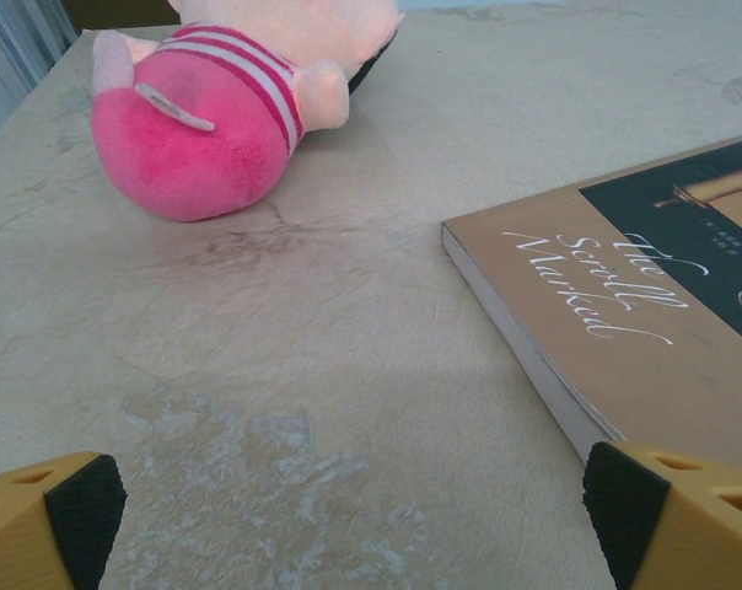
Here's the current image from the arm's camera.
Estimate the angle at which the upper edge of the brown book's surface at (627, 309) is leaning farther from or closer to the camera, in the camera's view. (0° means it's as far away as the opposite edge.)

farther by 43 degrees

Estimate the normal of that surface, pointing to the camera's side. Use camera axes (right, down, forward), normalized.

x=-0.04, y=-0.67, z=-0.74

